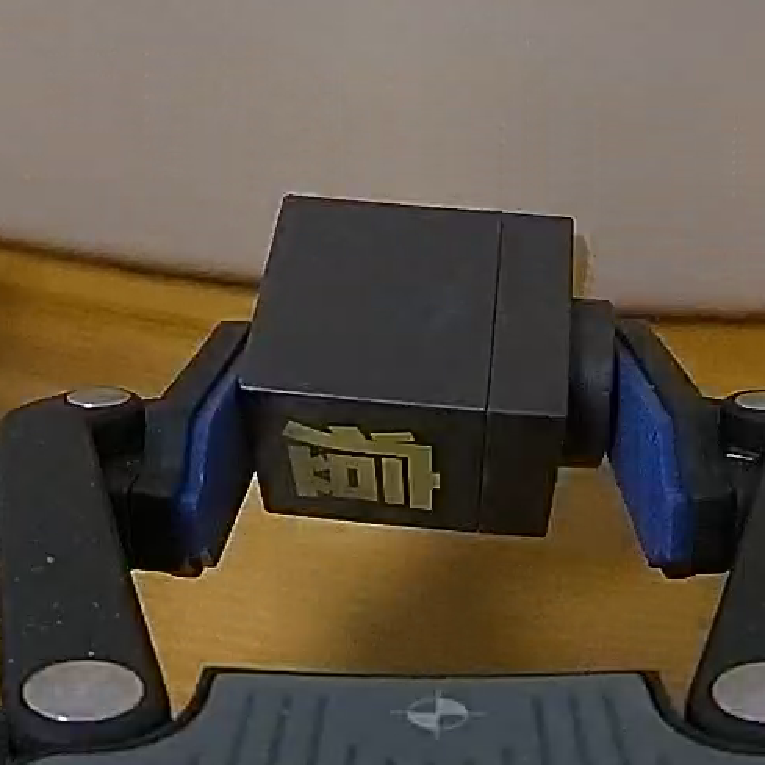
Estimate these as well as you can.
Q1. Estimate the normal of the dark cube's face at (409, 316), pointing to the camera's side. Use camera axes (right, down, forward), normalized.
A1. x=-0.02, y=-0.58, z=-0.81

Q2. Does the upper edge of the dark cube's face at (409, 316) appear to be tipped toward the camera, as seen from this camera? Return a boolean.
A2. False

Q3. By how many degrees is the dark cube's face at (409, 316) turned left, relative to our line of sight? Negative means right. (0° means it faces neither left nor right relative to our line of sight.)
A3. 0

